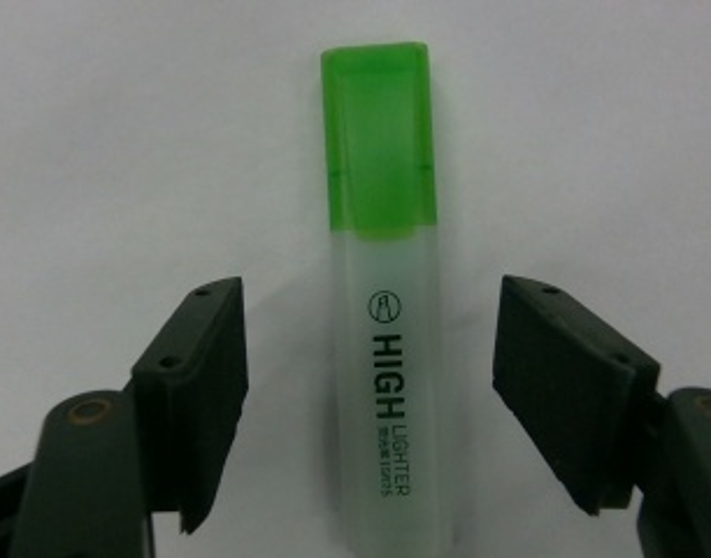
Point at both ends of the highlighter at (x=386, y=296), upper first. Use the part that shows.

(x=377, y=45) and (x=394, y=557)

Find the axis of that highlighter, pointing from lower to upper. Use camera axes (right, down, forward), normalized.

x=-0.04, y=-1.00, z=-0.04

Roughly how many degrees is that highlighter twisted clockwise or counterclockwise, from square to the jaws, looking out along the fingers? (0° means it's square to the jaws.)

2° CCW

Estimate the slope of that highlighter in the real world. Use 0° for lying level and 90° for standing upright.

4°

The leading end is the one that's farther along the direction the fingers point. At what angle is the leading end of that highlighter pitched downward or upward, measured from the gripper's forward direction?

74° up

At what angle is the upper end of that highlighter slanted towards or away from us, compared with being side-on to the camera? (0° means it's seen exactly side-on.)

5° towards

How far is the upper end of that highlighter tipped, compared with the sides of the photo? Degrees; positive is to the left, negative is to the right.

2

